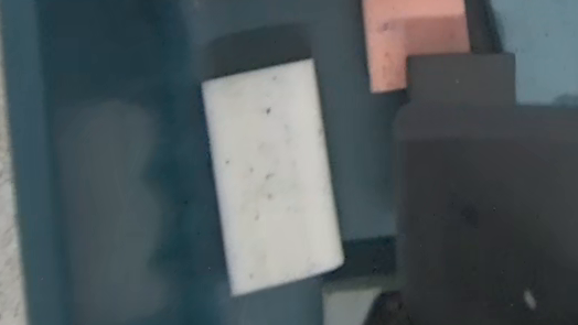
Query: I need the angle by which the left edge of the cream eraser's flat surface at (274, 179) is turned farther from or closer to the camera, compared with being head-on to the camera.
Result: farther by 4°
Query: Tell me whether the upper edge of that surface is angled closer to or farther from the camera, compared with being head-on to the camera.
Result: closer
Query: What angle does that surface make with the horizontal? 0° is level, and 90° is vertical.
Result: 1°
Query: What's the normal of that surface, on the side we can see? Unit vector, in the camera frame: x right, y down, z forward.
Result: x=-0.05, y=0.18, z=-0.98
